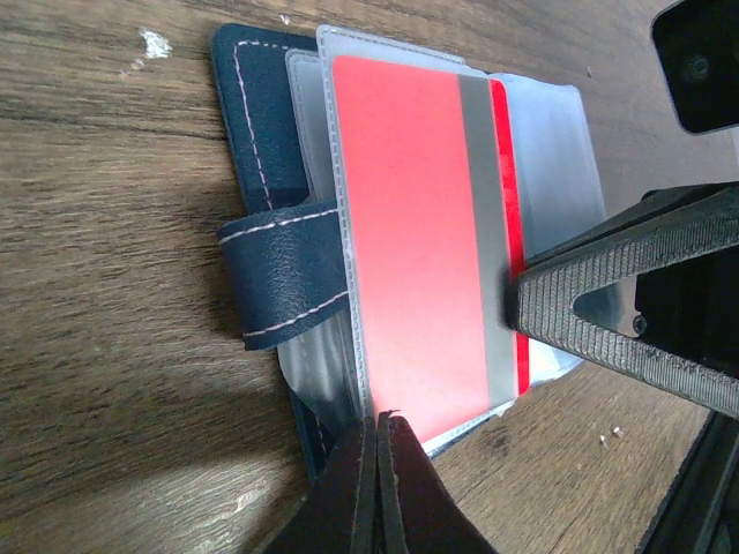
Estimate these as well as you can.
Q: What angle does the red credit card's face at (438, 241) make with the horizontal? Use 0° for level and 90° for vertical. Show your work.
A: Normal (right, down, forward): (0.60, 0.00, -0.80)
Up: (0.66, -0.13, -0.74)
Result: 9 degrees.
